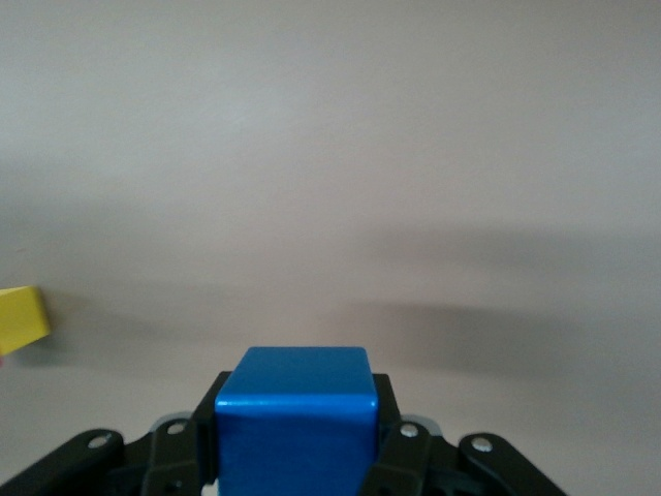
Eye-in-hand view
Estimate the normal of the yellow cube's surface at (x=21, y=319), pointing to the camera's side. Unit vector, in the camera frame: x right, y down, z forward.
x=0.98, y=-0.11, z=-0.16
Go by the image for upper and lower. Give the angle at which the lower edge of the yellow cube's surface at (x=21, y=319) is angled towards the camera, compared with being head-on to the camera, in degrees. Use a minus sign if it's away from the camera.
3
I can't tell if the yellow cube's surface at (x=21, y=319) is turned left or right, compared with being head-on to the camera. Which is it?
right
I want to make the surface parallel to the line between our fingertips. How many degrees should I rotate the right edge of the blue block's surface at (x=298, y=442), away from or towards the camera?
0 deg
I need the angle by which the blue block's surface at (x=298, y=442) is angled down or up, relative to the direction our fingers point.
1 deg up
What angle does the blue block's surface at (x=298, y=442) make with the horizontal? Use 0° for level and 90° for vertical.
10 deg
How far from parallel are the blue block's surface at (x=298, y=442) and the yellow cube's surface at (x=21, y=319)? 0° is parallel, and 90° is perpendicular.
82 deg
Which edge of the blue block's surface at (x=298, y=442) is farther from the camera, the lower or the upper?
the lower edge
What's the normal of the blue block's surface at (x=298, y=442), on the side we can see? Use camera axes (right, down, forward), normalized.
x=0.00, y=0.09, z=-1.00
